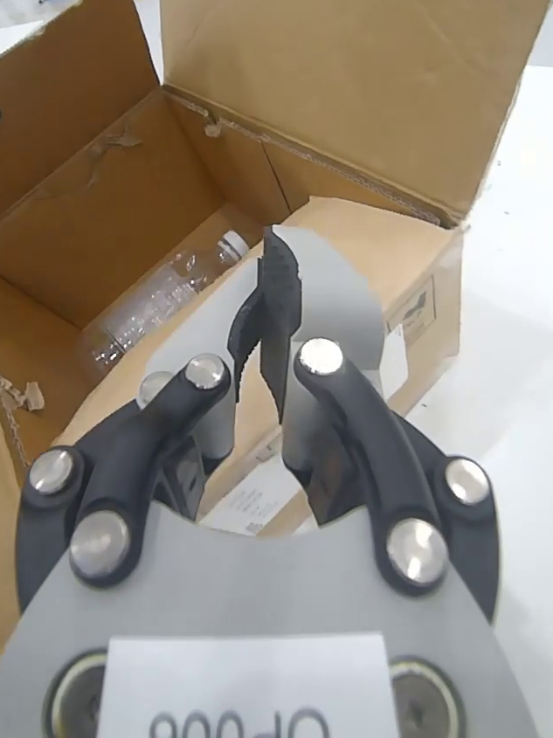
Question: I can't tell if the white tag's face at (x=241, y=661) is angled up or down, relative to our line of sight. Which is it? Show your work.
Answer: Normal (right, down, forward): x=0.04, y=-0.74, z=-0.67
Result: Up.

